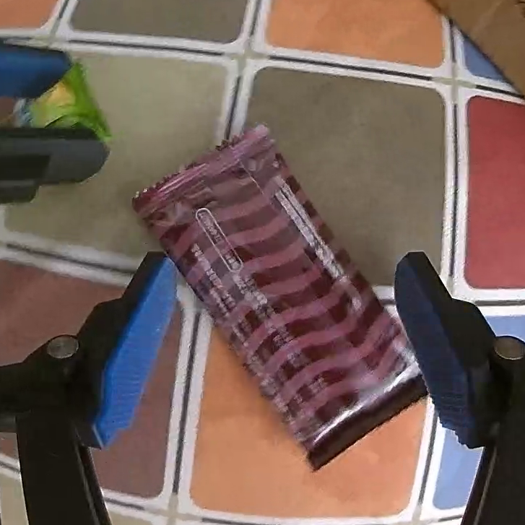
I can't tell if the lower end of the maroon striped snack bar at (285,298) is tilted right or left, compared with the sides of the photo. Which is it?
Right
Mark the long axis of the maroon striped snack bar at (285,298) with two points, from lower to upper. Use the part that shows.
(375,434) and (201,156)
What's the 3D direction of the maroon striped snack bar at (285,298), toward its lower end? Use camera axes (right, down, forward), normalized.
(0.51, 0.86, -0.07)
